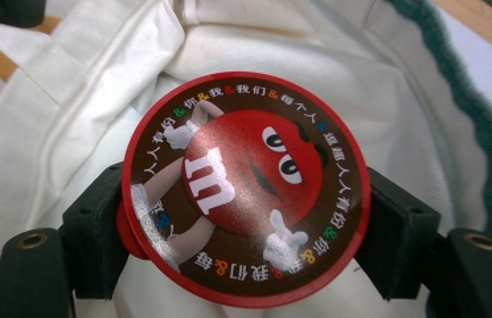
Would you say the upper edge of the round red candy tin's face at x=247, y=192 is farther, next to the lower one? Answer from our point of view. yep
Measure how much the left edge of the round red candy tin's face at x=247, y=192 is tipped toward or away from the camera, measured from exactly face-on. toward the camera by 10 degrees
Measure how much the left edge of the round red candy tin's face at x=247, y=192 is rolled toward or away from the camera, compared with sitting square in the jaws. toward the camera by 2 degrees
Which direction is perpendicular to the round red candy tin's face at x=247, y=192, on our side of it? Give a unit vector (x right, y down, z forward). [0.15, -0.35, -0.93]
